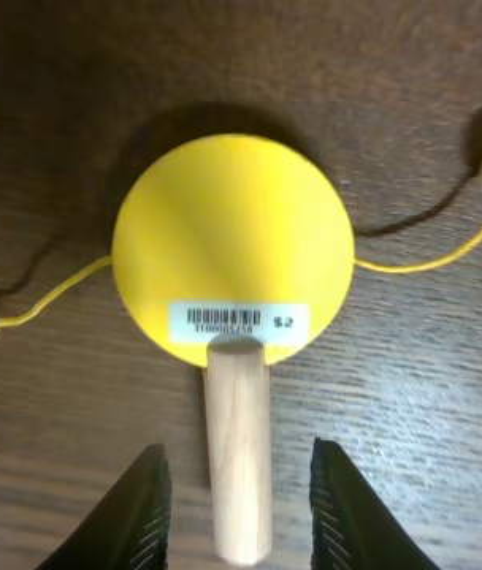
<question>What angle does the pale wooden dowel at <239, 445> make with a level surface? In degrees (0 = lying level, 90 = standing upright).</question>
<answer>4 deg</answer>
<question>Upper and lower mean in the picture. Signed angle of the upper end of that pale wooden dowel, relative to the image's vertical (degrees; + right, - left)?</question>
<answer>-1</answer>
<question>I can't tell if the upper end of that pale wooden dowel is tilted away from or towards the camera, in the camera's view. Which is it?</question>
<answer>Towards the camera</answer>
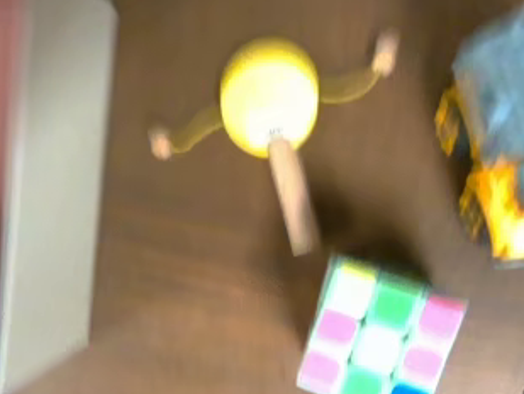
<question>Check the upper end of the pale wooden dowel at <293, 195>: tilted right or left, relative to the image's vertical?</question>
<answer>Left</answer>
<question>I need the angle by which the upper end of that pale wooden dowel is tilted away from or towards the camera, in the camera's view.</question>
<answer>Away from the camera by 4 deg</answer>
